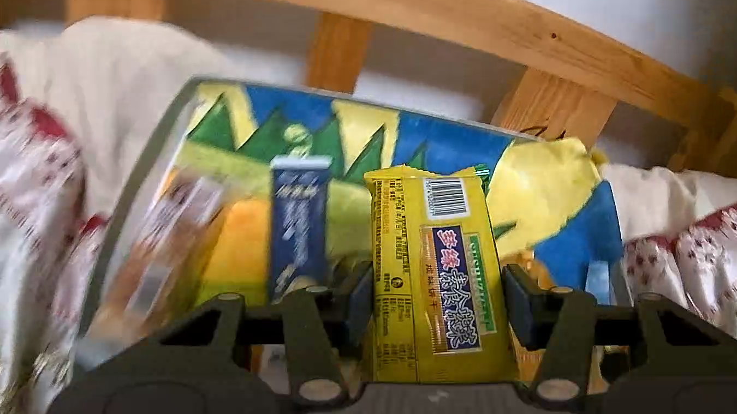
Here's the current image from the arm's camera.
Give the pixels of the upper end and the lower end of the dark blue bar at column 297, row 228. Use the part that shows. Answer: column 301, row 153 and column 296, row 302
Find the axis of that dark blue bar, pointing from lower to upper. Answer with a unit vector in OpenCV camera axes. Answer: x=-0.09, y=-0.74, z=0.67
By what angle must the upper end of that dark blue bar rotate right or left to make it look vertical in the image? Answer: turn it 2 deg left
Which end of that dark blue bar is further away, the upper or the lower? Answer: the upper end
